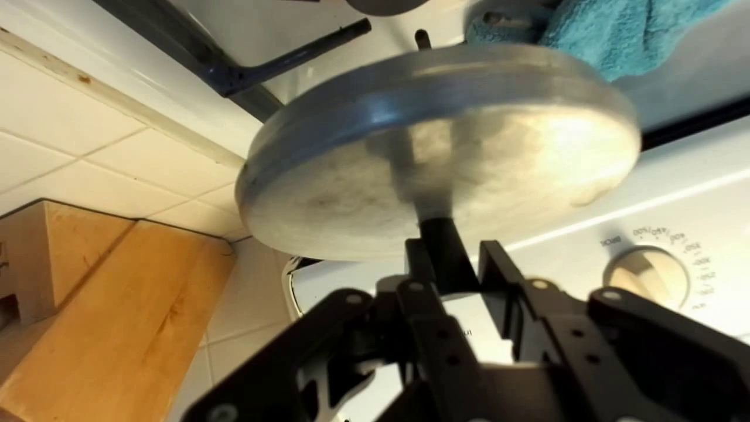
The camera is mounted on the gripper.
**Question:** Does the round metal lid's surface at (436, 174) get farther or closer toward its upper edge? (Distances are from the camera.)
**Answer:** closer

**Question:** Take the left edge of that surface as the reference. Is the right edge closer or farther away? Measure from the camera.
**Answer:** farther away

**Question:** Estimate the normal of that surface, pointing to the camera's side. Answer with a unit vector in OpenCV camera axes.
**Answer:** (0.11, 0.92, -0.38)

